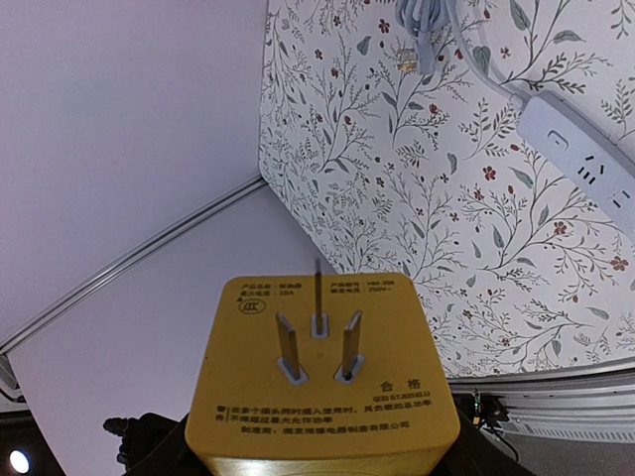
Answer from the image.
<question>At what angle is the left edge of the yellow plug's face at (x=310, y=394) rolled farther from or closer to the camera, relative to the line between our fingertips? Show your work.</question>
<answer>Normal (right, down, forward): [-0.01, -0.82, -0.58]
Line between the fingertips: [1.00, -0.02, -0.01]
Result: closer by 1 degree</answer>
